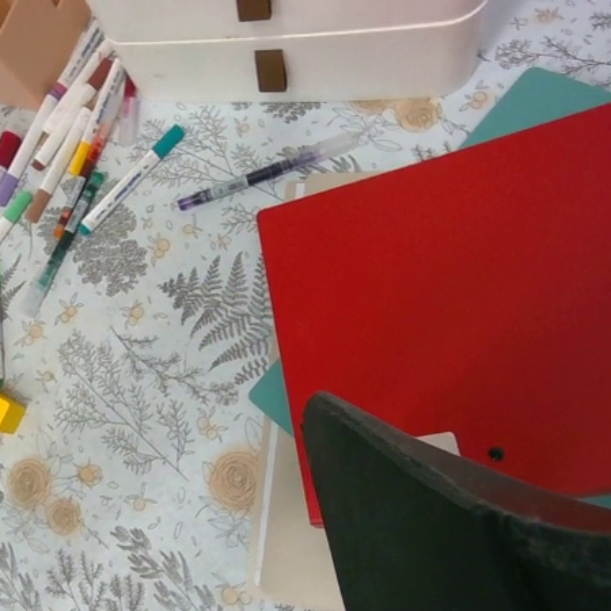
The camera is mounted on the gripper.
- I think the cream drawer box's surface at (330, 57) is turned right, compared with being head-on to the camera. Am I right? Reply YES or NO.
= NO
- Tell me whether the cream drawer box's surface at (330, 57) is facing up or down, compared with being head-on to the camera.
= down
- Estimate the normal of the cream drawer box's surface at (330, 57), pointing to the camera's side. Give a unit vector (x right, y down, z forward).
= x=-0.17, y=0.95, z=-0.26
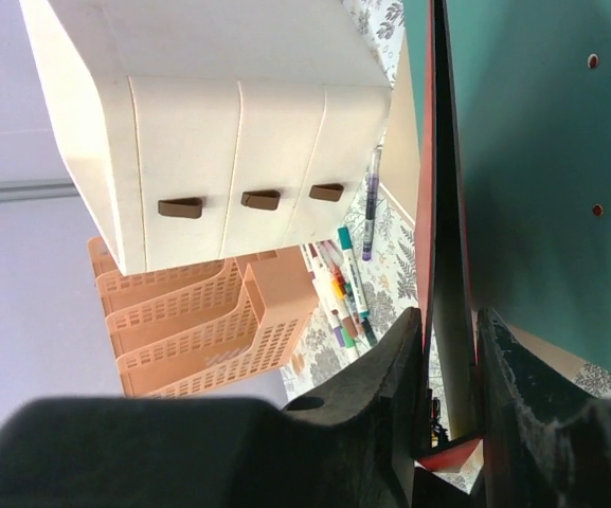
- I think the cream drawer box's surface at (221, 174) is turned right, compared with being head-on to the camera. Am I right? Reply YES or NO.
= YES
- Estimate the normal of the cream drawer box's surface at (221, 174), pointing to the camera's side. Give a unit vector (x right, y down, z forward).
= x=0.35, y=0.80, z=-0.48
